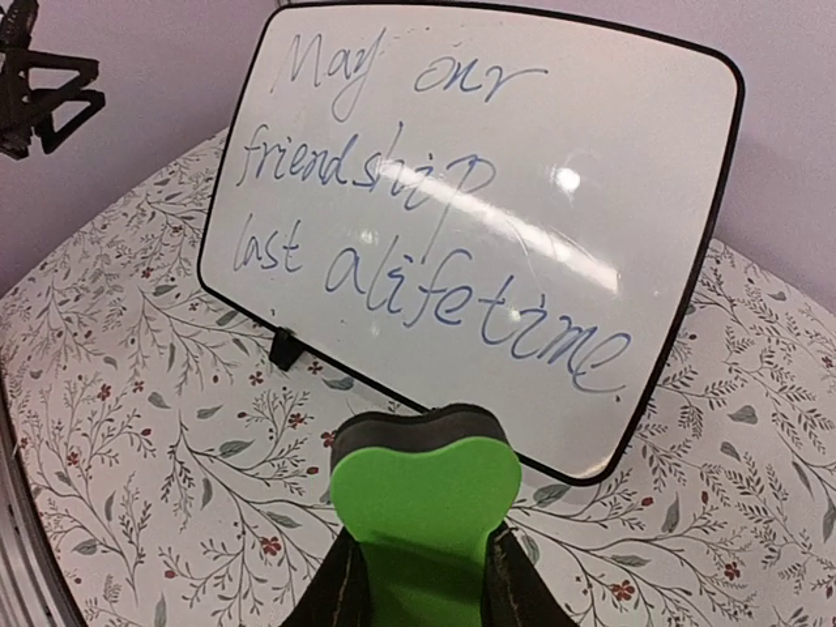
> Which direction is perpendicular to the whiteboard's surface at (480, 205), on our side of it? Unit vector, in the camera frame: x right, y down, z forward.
x=-0.45, y=0.08, z=-0.89
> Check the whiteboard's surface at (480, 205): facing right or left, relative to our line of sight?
left
